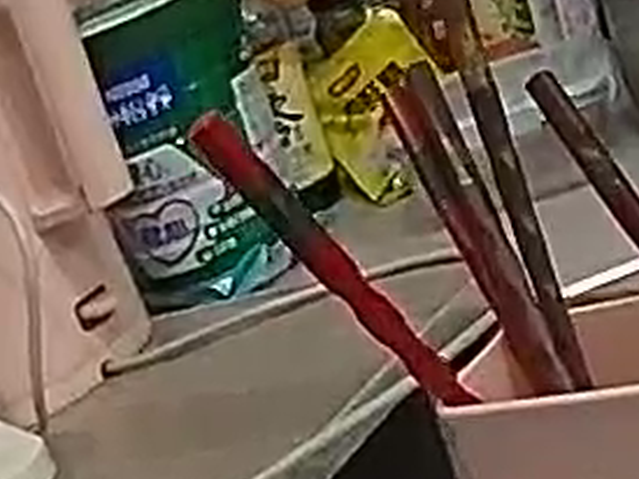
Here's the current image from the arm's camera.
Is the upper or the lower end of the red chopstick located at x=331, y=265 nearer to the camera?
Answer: The upper end.
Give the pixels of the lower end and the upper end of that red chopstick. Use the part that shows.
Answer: x=468, y=410 and x=198, y=119
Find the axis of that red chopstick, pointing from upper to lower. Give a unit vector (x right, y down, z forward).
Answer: [0.66, 0.69, 0.28]
